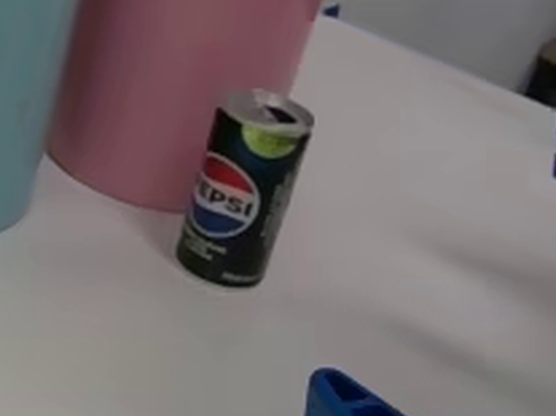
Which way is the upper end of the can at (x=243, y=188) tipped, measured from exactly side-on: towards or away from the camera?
towards the camera
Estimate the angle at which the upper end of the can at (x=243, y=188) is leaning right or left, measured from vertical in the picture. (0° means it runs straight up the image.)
18° right
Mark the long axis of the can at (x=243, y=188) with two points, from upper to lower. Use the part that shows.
(x=274, y=93) and (x=213, y=282)
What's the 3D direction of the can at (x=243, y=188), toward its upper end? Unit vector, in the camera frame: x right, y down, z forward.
[0.29, -0.87, -0.40]
